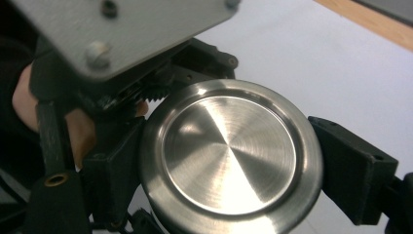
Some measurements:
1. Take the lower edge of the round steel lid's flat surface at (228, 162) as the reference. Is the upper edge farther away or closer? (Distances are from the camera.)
Farther away
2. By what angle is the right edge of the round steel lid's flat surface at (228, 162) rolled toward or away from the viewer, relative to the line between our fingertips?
Away from the viewer by 2°
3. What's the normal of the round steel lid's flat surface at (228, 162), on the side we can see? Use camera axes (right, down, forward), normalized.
x=0.04, y=-0.48, z=-0.87
